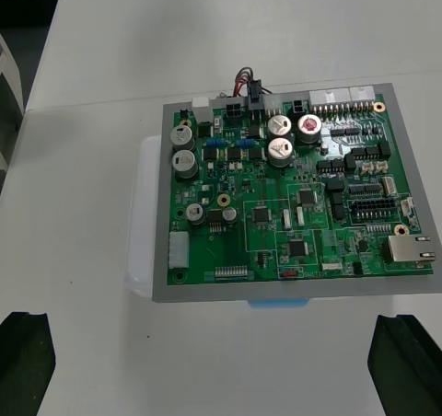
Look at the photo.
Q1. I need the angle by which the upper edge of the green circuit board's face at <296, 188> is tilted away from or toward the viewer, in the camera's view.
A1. Away by 21°.

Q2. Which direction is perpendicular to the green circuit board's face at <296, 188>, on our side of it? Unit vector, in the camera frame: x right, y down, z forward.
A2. x=-0.13, y=-0.30, z=-0.94

